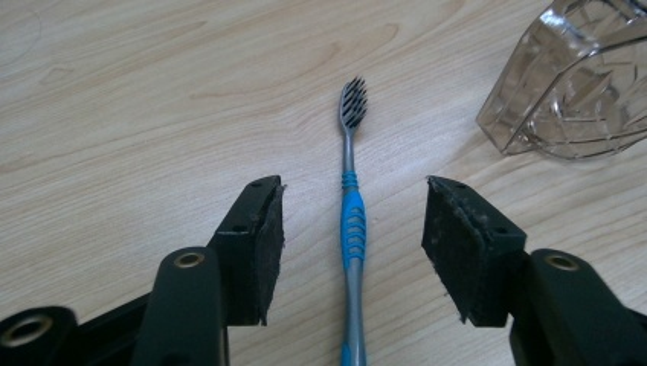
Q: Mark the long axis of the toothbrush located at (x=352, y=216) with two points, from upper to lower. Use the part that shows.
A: (x=348, y=78) and (x=356, y=365)
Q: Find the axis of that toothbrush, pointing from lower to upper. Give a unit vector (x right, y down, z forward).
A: (0.01, -0.91, 0.41)
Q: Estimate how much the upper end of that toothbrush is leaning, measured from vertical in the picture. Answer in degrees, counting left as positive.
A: 2
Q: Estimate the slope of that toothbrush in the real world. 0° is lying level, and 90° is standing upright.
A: 3 degrees.
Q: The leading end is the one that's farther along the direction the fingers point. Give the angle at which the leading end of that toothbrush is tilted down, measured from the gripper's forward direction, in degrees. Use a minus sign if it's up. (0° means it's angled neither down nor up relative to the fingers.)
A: -48
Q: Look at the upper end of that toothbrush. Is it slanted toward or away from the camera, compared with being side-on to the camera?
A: Away.
